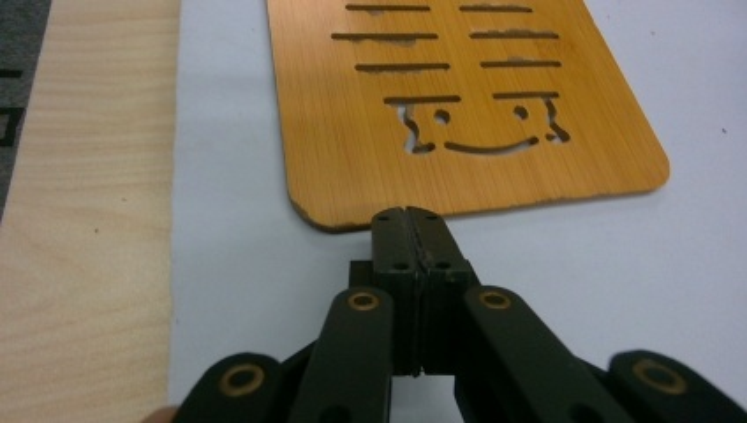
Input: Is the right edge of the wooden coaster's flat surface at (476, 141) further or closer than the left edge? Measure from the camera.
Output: further
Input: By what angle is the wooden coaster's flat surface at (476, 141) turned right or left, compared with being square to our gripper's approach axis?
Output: right by 13 deg
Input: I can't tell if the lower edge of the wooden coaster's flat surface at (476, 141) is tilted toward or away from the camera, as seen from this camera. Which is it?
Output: toward
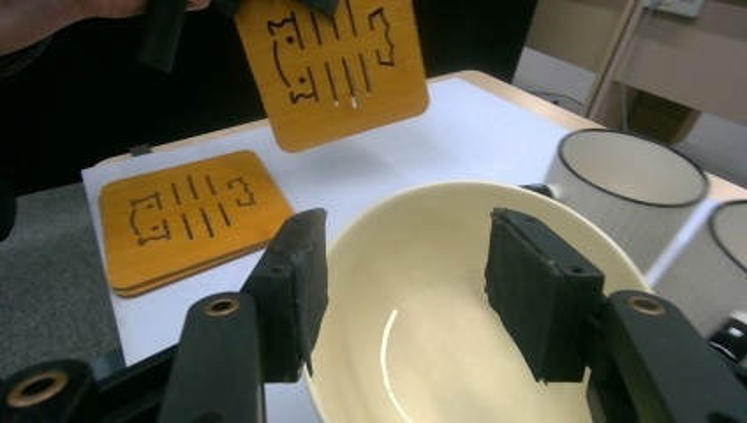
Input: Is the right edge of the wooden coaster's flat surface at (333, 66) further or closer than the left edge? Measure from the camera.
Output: further
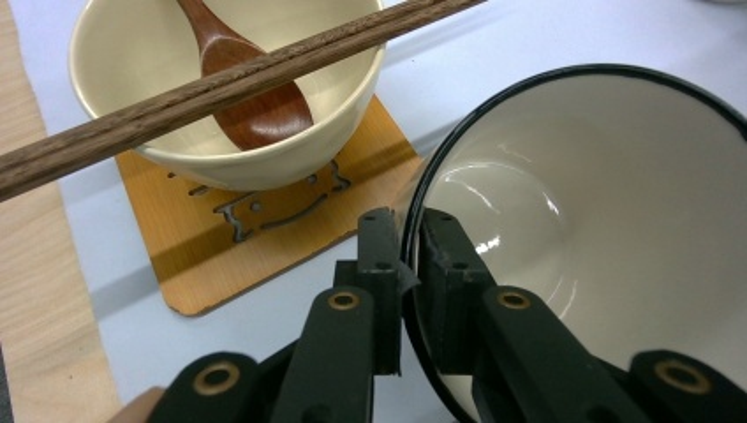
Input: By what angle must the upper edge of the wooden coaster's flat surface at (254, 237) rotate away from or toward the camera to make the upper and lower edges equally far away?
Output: turn it toward the camera by 19 deg
